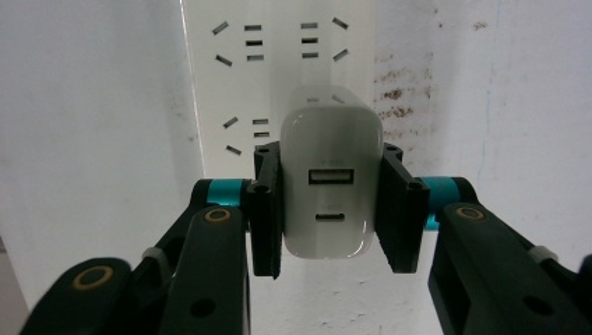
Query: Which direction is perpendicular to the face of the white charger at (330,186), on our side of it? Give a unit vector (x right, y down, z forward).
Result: [0.01, 0.31, -0.95]
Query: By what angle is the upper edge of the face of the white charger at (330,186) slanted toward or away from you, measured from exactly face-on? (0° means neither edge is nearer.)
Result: Toward me by 22 deg
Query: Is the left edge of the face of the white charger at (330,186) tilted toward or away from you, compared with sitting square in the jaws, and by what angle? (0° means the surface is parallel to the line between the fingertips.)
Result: 0 deg
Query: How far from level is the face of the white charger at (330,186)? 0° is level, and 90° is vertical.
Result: 5 deg
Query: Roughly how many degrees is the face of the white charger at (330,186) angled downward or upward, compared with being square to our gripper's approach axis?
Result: 0 deg
